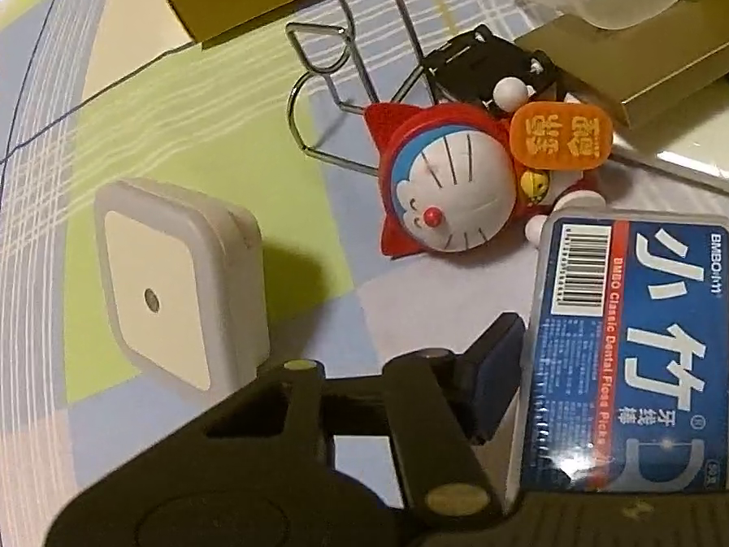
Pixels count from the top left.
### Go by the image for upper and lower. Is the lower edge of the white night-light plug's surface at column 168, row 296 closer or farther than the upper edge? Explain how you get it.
Normal (right, down, forward): [-0.53, 0.32, -0.79]
Result: Farther

